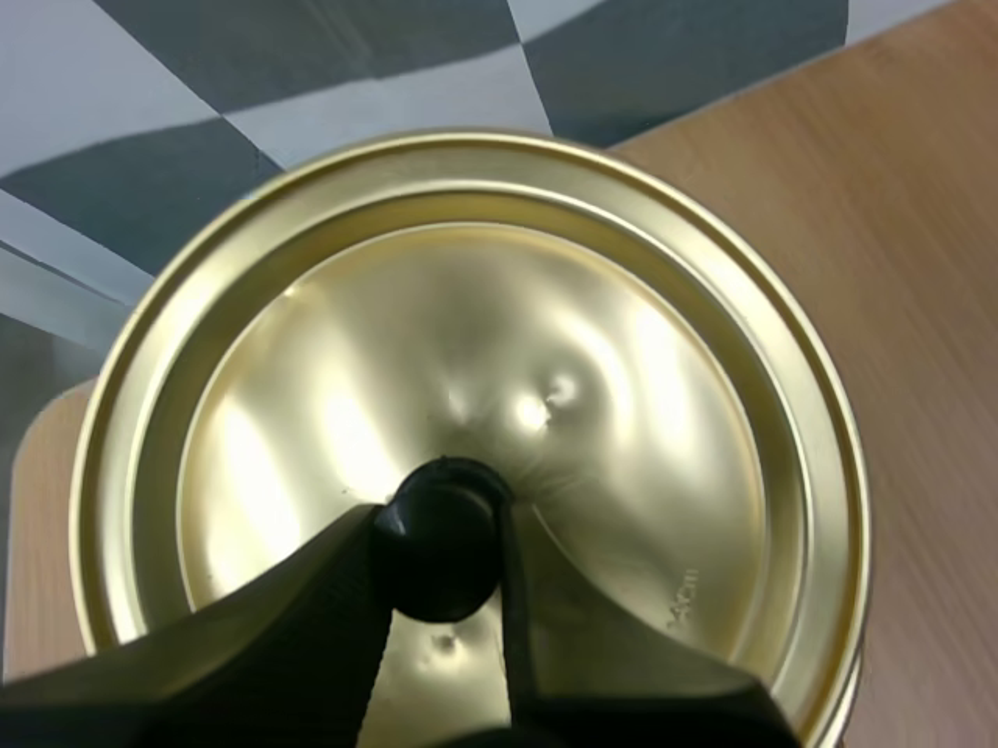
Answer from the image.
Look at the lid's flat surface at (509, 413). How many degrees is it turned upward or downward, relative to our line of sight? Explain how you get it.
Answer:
Normal (right, down, forward): (-0.11, -0.10, -0.99)
Result: 2 degrees upward
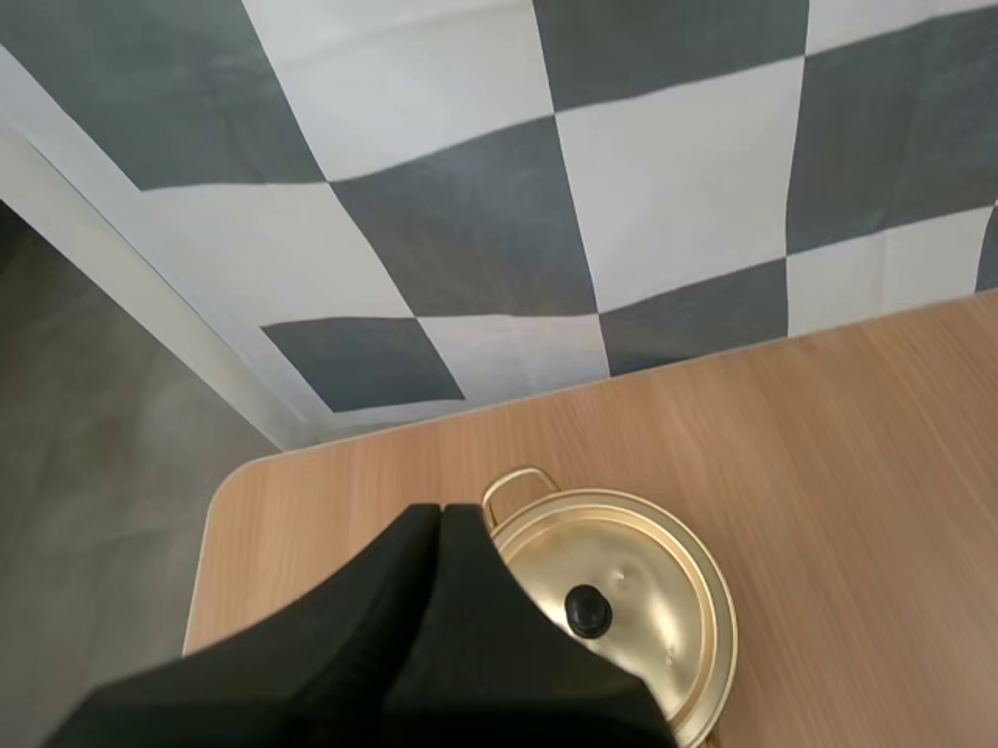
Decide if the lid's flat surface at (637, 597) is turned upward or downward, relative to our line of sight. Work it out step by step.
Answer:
Normal (right, down, forward): (-0.28, -0.55, -0.79)
Result: Upward
